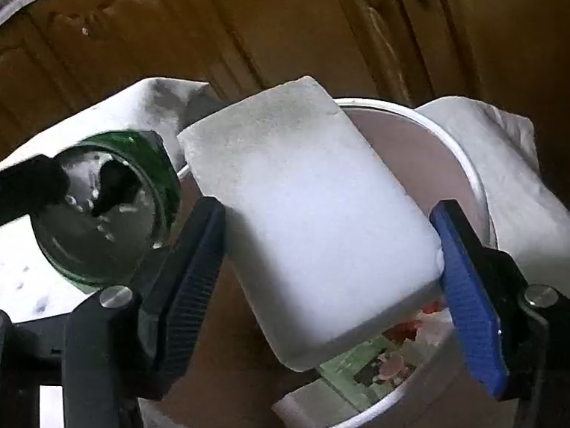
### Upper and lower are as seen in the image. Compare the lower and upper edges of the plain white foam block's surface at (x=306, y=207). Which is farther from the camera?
the upper edge

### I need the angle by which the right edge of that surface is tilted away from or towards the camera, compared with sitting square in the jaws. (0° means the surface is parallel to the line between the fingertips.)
8 degrees towards the camera

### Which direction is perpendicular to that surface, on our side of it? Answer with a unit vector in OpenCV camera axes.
(-0.20, -0.52, -0.83)

